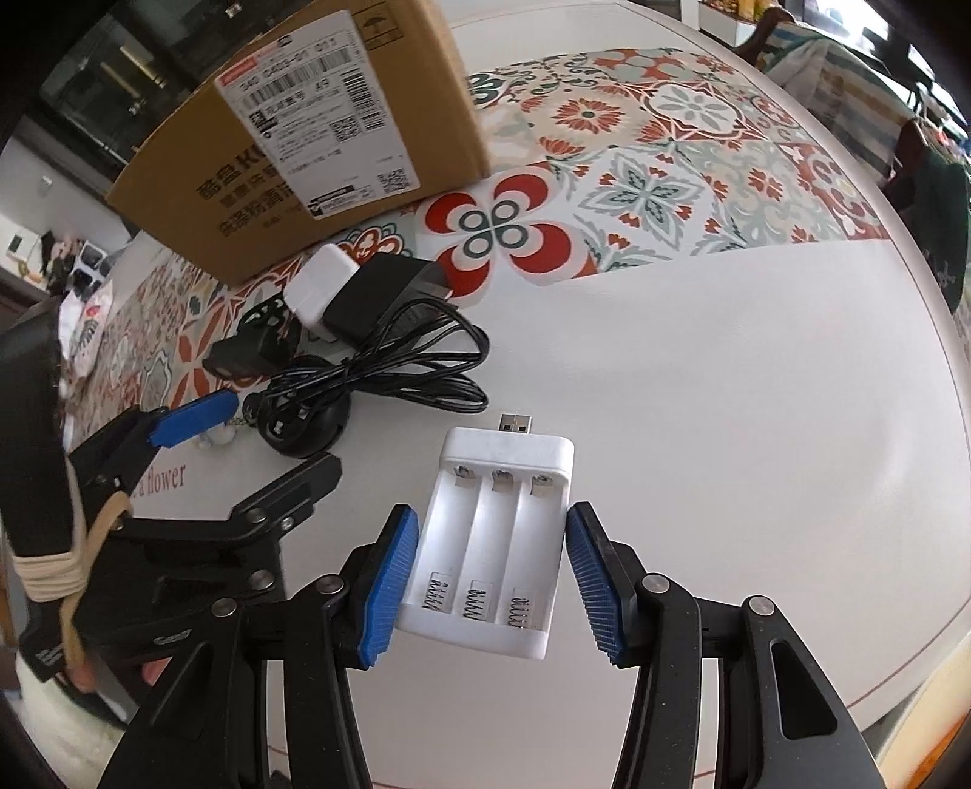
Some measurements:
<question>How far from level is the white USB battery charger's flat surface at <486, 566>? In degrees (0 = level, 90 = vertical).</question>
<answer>19°</answer>
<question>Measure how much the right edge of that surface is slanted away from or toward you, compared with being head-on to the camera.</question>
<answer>8° toward me</answer>
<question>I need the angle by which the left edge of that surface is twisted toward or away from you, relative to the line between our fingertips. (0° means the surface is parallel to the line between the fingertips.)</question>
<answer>7° away from me</answer>
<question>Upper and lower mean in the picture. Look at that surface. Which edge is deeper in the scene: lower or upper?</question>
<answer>the upper edge</answer>
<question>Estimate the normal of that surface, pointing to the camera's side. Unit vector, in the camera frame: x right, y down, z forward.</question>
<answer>[-0.14, -0.56, -0.82]</answer>
